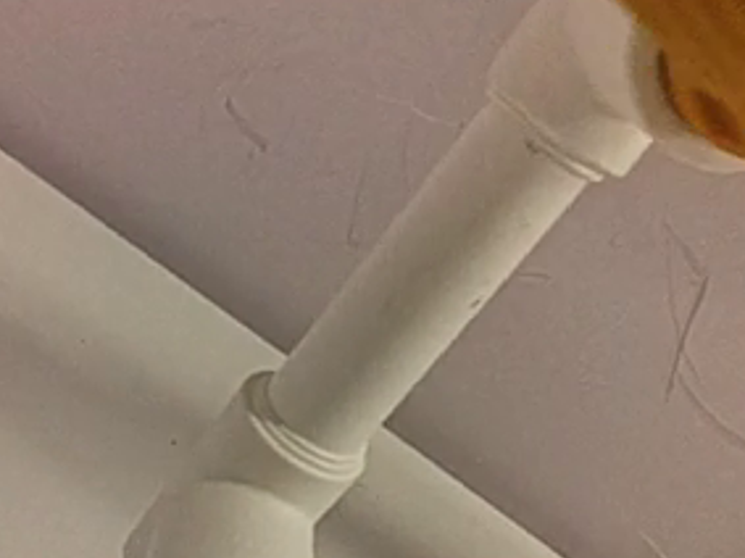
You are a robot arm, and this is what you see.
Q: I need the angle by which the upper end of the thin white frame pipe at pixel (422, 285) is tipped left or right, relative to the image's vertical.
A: 38° right.
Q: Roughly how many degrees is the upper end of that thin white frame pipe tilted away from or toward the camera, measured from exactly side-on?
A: 19° toward.
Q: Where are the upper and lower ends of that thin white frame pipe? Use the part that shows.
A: (542, 132) and (303, 439)
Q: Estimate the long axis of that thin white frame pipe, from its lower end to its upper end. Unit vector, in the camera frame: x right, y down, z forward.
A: (0.56, -0.76, -0.33)
